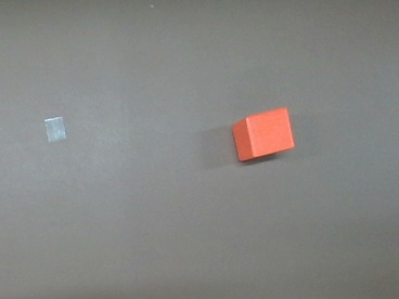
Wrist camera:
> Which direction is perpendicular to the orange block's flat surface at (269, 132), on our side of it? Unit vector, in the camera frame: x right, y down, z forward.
x=0.28, y=-0.13, z=-0.95
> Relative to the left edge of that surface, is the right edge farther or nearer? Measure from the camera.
Farther
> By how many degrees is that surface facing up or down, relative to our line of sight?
10° up
